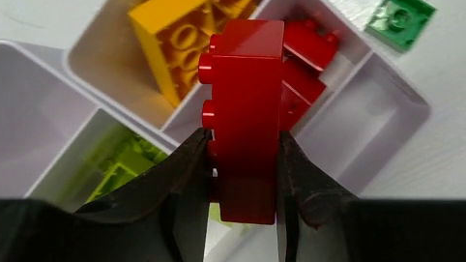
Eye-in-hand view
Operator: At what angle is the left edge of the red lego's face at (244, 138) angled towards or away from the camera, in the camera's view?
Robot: away by 6°
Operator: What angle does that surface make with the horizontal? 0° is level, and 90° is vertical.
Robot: 32°
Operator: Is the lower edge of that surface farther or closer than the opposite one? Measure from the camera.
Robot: farther
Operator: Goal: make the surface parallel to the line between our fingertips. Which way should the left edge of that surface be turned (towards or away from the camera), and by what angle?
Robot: turn it towards the camera by 3°
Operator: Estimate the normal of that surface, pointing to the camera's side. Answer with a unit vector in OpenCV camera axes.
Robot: x=-0.11, y=0.62, z=-0.78
